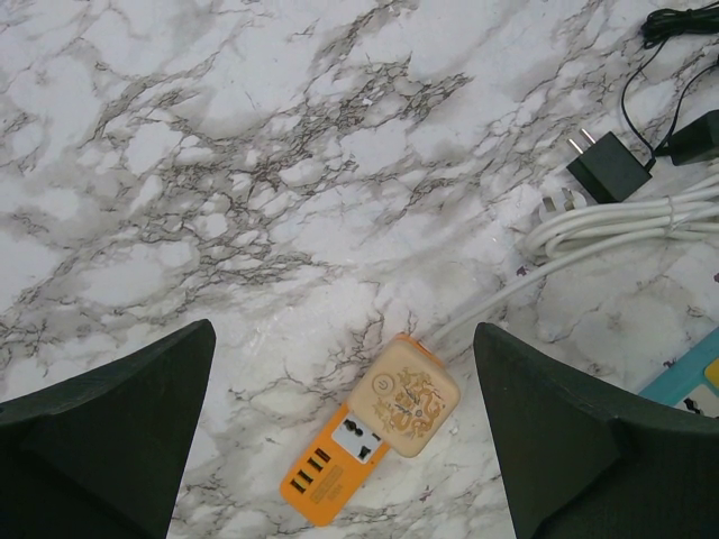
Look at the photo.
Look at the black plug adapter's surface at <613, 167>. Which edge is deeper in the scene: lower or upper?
Upper.
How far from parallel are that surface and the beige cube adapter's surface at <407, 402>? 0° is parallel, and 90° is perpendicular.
4°.
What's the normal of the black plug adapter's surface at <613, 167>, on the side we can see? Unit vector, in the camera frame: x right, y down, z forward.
[-0.12, -0.07, -0.99]
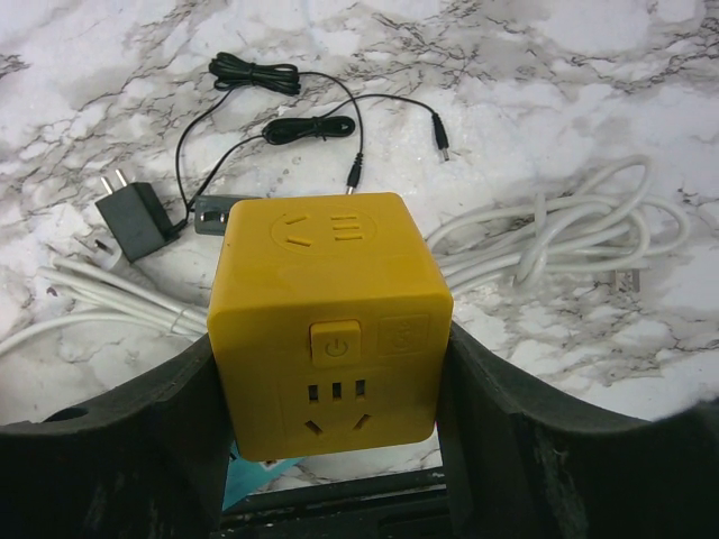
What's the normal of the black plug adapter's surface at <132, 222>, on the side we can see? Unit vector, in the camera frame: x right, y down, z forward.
[0.00, 0.21, -0.98]
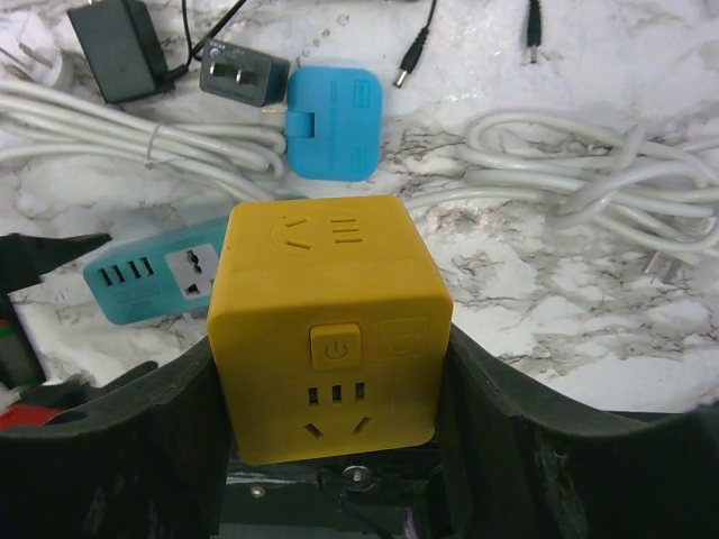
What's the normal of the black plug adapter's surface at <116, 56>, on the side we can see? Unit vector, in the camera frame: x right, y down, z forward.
[-0.04, 0.39, -0.92]
